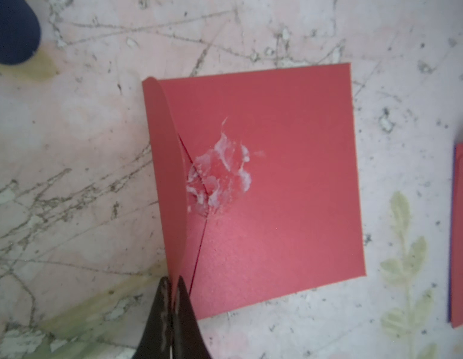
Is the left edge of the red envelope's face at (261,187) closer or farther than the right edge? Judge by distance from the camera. Closer.
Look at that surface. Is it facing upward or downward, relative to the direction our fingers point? Up.
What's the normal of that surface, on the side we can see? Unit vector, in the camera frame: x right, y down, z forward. [0.44, 0.08, -0.90]
